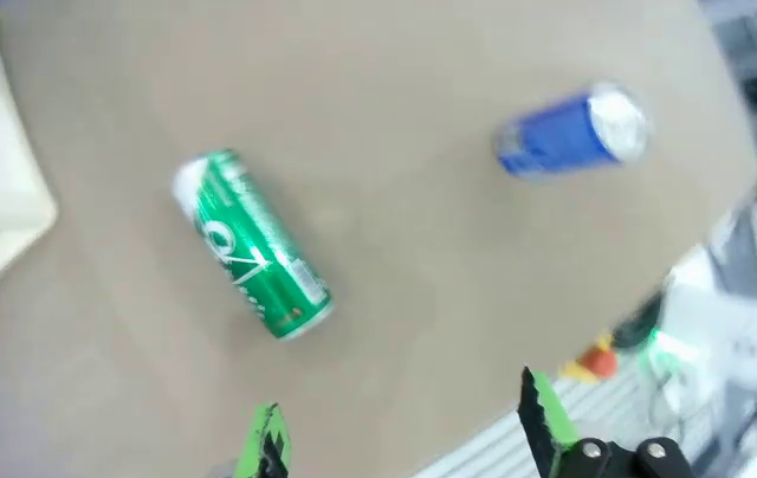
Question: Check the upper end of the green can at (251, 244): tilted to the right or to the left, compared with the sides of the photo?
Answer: Left

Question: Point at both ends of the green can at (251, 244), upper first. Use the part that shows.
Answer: (192, 159) and (311, 327)

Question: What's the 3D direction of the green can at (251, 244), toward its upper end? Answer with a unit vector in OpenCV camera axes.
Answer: [-0.56, -0.82, -0.12]

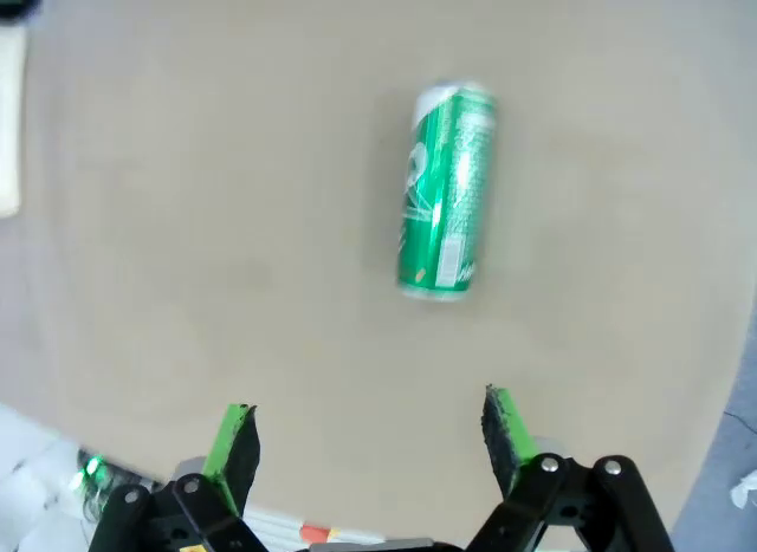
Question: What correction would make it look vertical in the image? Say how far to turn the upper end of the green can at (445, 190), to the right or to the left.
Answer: Turn it 7 degrees left

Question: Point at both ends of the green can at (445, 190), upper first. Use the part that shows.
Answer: (456, 81) and (431, 299)

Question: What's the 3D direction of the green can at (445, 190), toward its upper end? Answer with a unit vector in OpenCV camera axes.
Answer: [0.10, -0.96, -0.25]

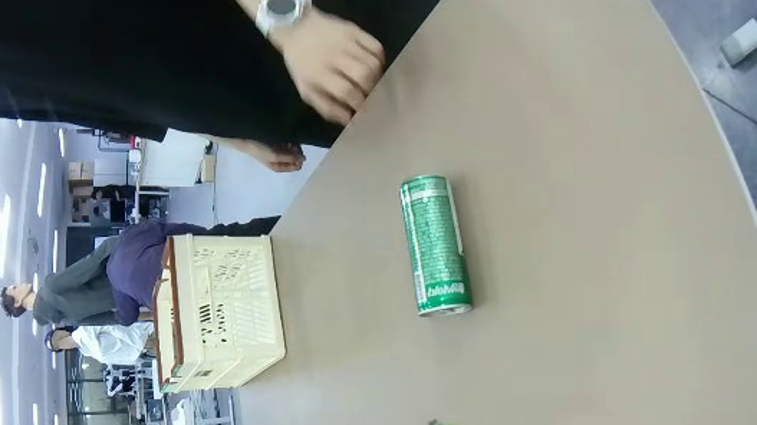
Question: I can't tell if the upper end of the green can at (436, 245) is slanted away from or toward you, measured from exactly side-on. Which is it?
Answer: Away

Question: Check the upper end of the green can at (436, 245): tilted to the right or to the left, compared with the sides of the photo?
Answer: Left

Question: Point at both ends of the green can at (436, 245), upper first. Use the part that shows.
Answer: (423, 175) and (447, 315)

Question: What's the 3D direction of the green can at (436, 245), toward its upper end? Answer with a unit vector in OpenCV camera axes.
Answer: [-0.15, -0.94, 0.30]

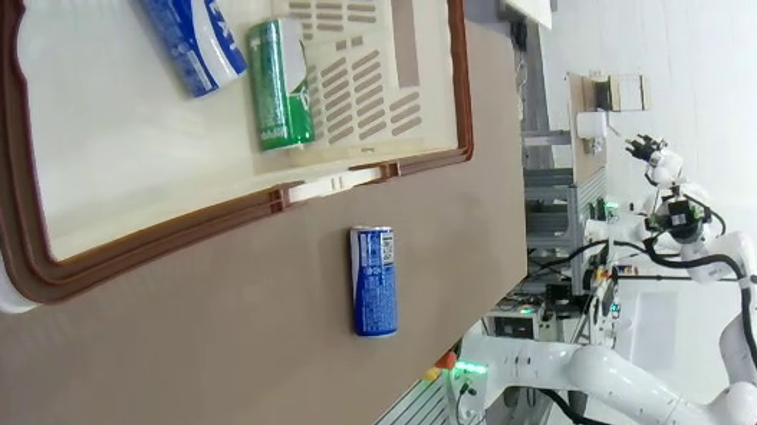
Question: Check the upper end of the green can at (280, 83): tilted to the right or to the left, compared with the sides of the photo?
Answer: Left

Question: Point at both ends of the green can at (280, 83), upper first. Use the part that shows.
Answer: (272, 19) and (291, 147)

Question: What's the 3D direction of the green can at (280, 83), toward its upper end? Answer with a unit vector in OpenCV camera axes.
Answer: [-0.16, -0.97, -0.18]

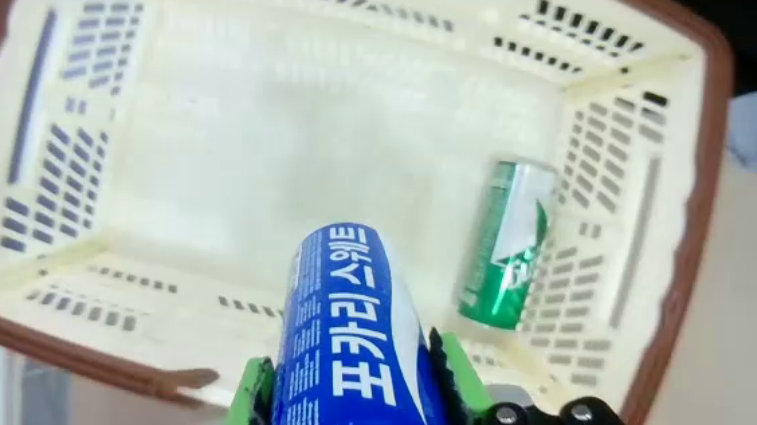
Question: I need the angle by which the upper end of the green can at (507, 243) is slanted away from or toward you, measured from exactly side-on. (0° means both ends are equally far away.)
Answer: 1 degree toward

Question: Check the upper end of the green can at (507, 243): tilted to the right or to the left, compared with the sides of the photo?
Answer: Right

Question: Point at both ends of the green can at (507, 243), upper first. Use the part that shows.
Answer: (526, 160) and (485, 325)

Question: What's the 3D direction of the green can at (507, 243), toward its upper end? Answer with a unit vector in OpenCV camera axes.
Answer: [0.23, -0.97, -0.02]

